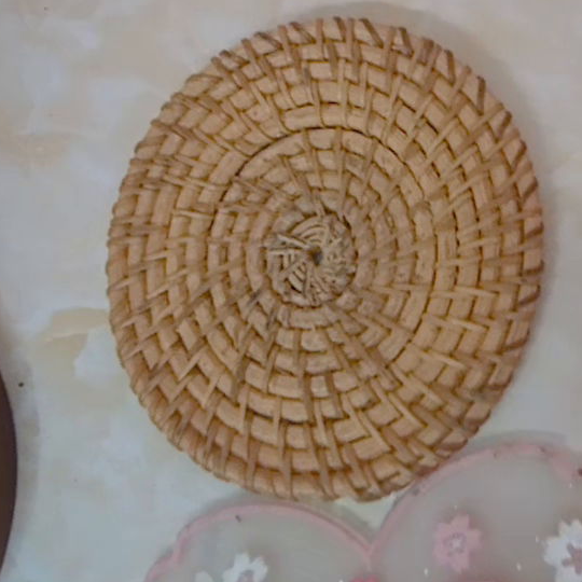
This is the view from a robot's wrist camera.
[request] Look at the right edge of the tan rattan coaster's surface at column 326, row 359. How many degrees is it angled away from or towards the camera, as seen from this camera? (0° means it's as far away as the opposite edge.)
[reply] Towards by 18°
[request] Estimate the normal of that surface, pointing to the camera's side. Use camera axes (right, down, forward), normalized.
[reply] x=-0.36, y=-0.10, z=-0.93
